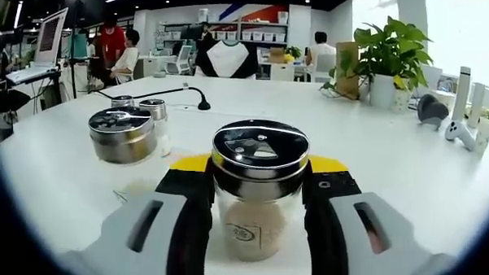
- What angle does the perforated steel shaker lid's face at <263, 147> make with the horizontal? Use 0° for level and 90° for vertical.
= 8 degrees
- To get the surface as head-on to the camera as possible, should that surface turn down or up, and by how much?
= turn it down by 50 degrees
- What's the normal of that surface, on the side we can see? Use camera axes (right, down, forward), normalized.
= (0.01, -0.81, -0.59)
